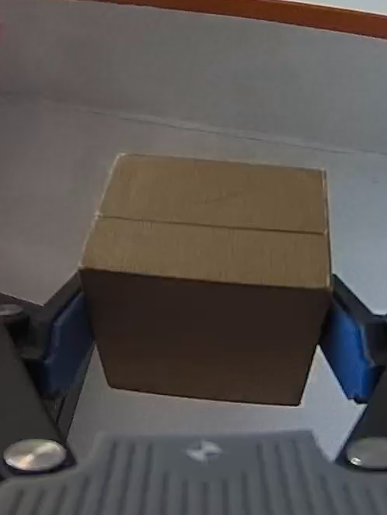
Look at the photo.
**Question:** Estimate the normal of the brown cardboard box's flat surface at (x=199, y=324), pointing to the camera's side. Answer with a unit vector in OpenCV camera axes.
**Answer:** x=-0.12, y=0.73, z=-0.67

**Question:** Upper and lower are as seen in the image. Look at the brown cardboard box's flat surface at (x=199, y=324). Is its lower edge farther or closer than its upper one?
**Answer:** Farther.

